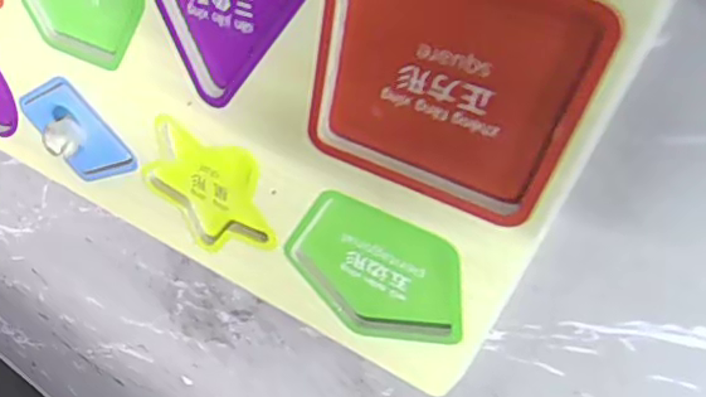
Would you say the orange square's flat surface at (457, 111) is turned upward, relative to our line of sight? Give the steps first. Normal (right, down, forward): [-0.55, 0.57, -0.61]
Result: nope
